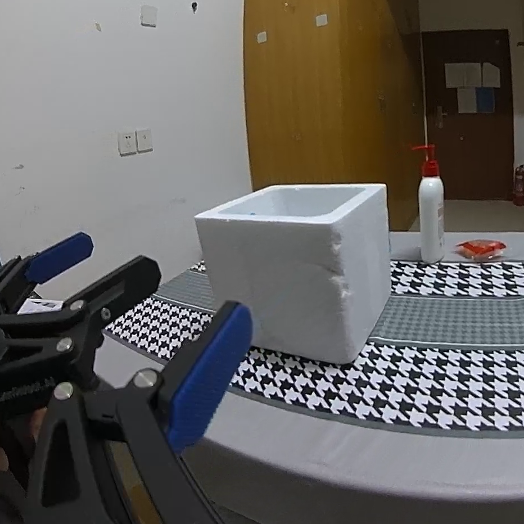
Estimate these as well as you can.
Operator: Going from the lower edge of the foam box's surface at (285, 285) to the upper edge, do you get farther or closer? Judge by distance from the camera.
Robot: closer
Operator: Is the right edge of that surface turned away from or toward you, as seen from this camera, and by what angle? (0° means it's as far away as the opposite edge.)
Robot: toward by 35°
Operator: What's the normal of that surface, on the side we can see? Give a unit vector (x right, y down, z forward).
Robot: x=-0.57, y=0.38, z=-0.73
